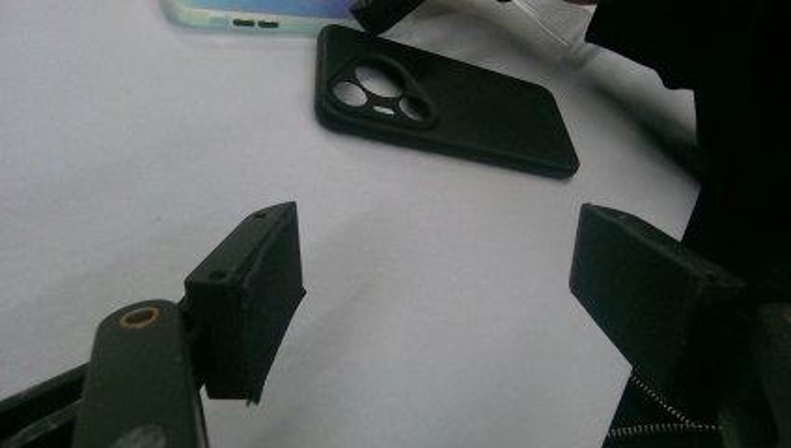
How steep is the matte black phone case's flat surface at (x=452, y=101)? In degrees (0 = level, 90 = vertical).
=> 0 degrees
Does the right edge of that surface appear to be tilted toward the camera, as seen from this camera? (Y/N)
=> N
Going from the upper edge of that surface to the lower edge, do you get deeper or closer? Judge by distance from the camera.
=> Closer
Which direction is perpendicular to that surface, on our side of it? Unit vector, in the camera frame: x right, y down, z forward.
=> [0.36, -0.50, -0.79]
